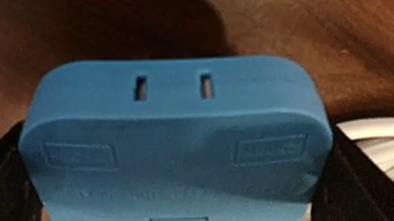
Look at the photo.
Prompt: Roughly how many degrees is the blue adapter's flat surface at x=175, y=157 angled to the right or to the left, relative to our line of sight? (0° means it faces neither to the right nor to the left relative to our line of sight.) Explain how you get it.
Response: Normal (right, down, forward): x=0.07, y=0.66, z=-0.74
Result: 3° right

